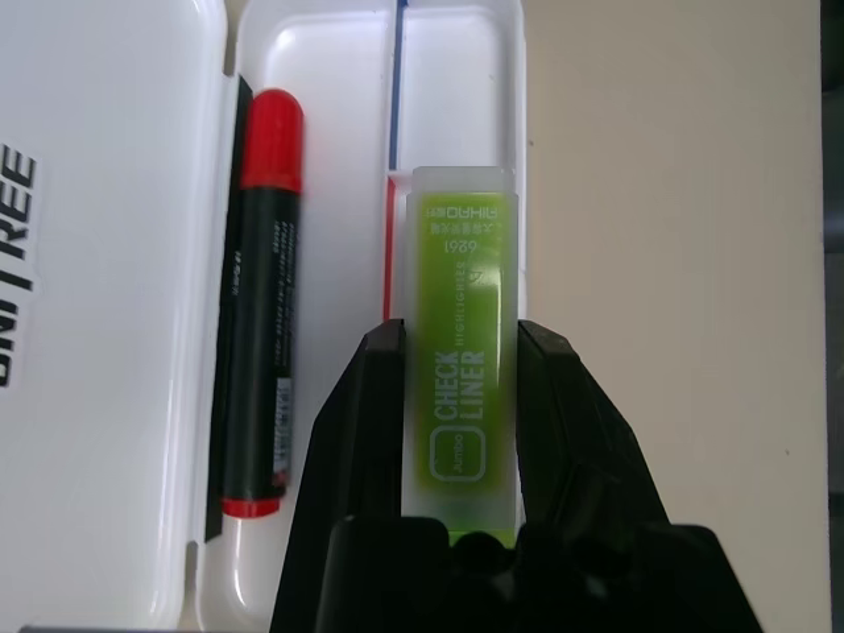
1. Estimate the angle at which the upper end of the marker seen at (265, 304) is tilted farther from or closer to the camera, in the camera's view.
Farther by 9°.
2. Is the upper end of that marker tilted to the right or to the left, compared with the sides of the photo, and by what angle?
Right by 4°.
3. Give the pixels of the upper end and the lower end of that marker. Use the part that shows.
(279, 90) and (252, 517)
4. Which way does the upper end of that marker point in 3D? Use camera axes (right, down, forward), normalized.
x=0.03, y=-0.99, z=0.12
